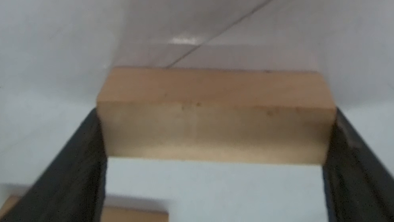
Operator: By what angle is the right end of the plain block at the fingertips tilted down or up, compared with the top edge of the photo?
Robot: 0 degrees
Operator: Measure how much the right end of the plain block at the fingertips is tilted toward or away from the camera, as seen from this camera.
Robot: toward by 2 degrees
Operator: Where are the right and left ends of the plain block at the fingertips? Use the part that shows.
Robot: (x=337, y=119) and (x=94, y=117)
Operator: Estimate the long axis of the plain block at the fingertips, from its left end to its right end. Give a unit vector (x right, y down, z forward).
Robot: x=1.00, y=0.02, z=-0.09
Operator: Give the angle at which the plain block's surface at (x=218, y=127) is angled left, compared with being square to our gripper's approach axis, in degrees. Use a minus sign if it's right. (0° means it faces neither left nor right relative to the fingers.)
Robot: 2
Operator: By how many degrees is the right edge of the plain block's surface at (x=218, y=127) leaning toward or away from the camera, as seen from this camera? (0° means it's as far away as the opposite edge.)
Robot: toward by 1 degree
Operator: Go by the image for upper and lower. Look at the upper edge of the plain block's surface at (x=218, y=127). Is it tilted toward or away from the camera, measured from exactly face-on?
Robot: toward
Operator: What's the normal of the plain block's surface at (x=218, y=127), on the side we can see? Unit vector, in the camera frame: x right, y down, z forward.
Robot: x=-0.08, y=0.69, z=-0.72
